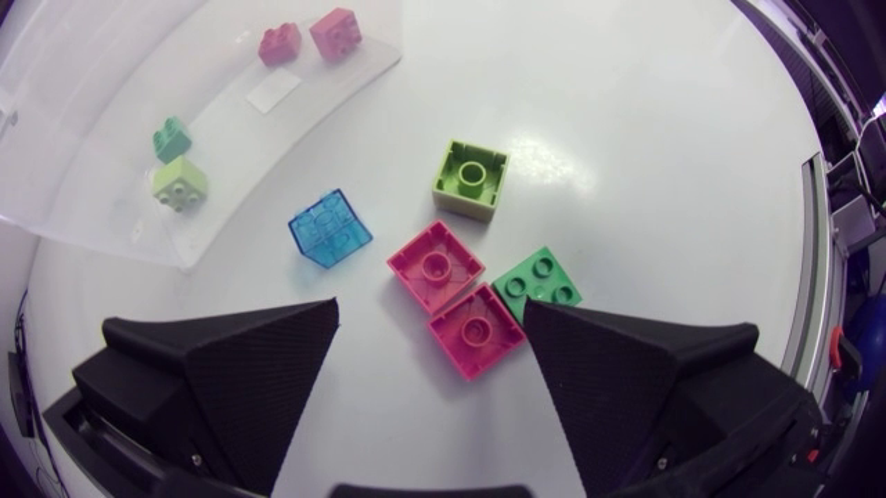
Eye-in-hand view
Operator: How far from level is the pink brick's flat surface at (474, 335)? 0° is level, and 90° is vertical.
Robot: 2 deg
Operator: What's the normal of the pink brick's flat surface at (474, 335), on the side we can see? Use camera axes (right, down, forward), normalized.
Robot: (-0.01, -0.29, -0.96)
